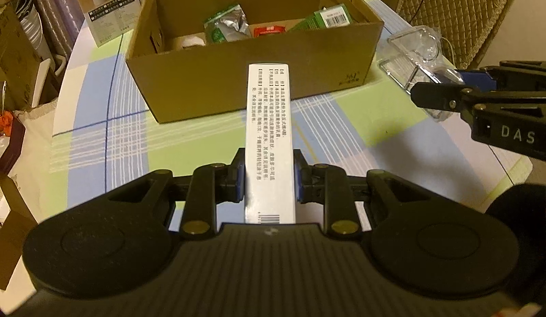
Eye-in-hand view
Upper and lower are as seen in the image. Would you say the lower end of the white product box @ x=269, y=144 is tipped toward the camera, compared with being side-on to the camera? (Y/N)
Y
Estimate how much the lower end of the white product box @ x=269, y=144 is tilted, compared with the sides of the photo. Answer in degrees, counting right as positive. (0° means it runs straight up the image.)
1
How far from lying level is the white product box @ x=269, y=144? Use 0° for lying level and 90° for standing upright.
9 deg
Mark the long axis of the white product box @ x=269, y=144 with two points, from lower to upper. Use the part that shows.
x=270, y=224 and x=268, y=63
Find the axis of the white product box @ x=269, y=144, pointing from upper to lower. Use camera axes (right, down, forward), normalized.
x=0.02, y=0.96, z=-0.29
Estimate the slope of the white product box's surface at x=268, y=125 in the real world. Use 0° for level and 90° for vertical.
8 deg
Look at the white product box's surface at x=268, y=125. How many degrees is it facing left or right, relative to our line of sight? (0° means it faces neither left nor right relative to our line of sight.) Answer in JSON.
{"direction": "right", "degrees": 1}
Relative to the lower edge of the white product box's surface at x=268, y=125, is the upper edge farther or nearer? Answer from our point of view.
farther
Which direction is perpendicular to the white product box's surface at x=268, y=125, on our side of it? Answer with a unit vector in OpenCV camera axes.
x=0.04, y=-0.31, z=-0.95
